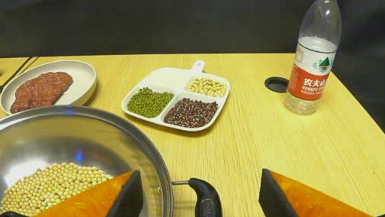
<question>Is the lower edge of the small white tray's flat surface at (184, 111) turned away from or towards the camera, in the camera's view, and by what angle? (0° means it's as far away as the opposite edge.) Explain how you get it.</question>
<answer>Normal (right, down, forward): (-0.03, -0.75, -0.66)
Result: towards by 48°</answer>
